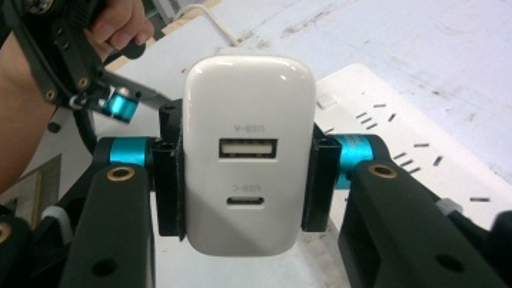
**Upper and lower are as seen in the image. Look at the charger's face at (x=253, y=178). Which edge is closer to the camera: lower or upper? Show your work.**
Normal (right, down, forward): (0.12, 0.31, -0.94)
Result: the upper edge

